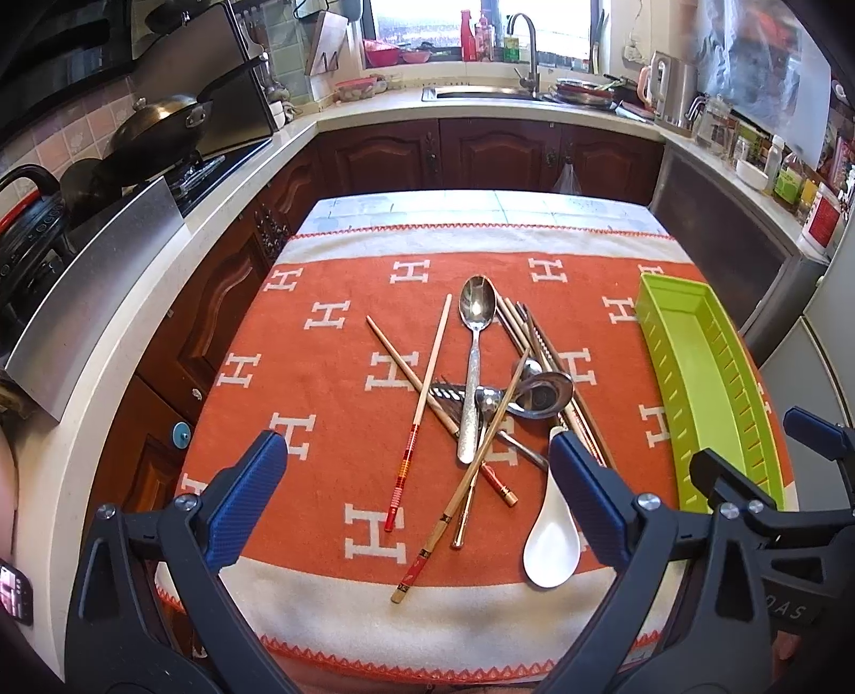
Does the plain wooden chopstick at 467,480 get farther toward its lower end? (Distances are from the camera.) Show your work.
Ends: lower 393,602; upper 528,349
Axis, upper to lower (right, down, forward): (-0.48, 0.74, -0.47)
Result: No.

